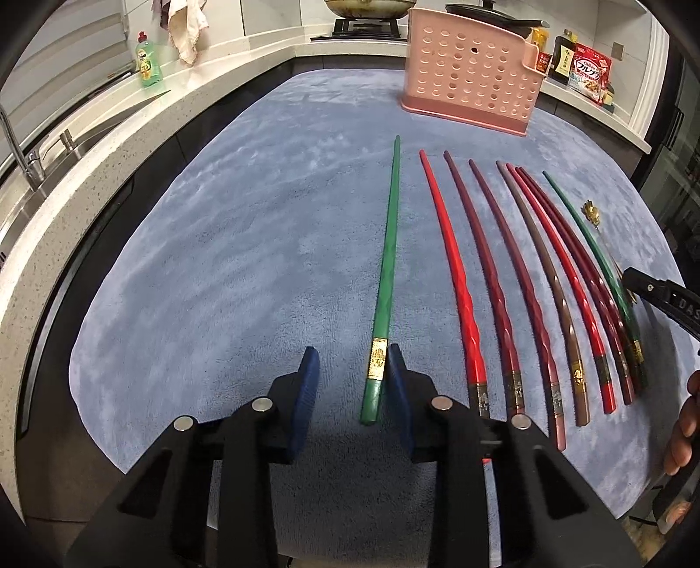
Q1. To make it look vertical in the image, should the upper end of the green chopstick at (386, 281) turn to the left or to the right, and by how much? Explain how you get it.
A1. Ends: upper (397, 136); lower (367, 425)
Result: Turn it 6 degrees to the left

